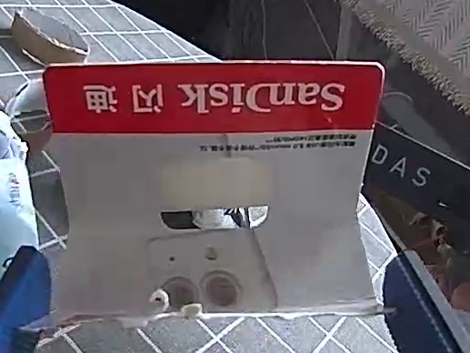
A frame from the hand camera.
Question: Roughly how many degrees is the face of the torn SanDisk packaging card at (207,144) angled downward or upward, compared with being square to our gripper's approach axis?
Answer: 13 deg down

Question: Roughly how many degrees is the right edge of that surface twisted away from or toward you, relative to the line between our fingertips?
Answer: 1 deg toward

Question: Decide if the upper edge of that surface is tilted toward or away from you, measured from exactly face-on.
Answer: Toward

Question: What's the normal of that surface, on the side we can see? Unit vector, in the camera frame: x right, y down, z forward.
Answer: (0.01, 0.57, -0.82)

